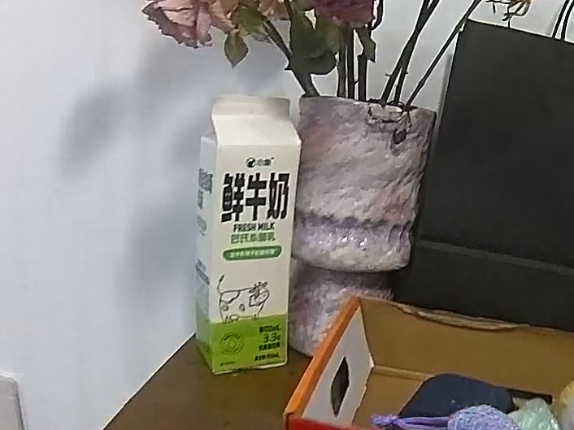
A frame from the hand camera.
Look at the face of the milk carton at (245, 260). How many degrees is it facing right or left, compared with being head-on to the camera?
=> Right by 17 deg.
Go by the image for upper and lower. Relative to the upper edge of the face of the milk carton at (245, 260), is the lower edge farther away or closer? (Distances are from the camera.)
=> Farther away.
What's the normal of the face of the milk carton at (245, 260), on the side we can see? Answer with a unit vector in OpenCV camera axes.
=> (0.33, 0.20, -0.92)
